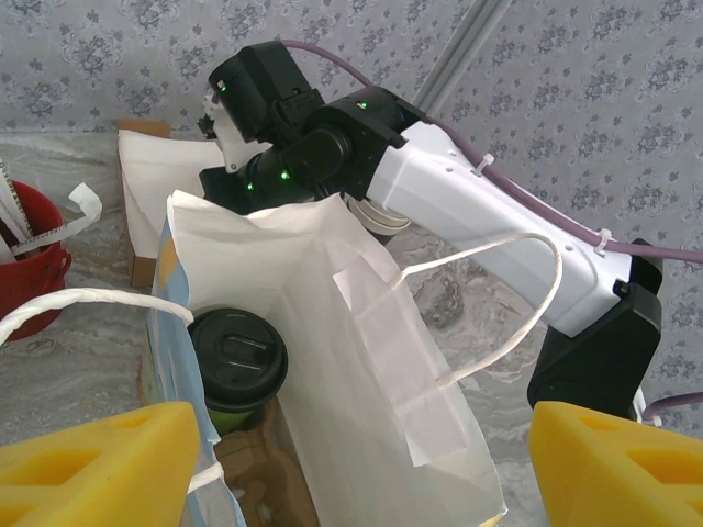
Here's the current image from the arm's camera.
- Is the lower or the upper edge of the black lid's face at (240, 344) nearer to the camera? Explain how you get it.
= Normal (right, down, forward): x=0.45, y=-0.64, z=-0.63
Result: the lower edge
